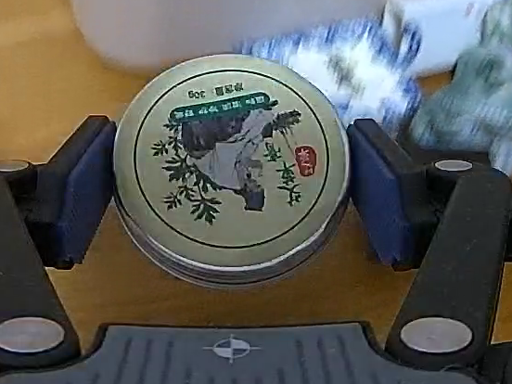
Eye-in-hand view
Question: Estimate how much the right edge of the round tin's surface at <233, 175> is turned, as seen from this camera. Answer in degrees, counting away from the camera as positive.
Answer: 4

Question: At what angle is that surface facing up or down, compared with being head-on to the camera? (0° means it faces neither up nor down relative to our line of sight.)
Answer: 14 deg up

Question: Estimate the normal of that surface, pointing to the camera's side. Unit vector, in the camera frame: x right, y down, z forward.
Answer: x=0.09, y=-0.21, z=-0.97

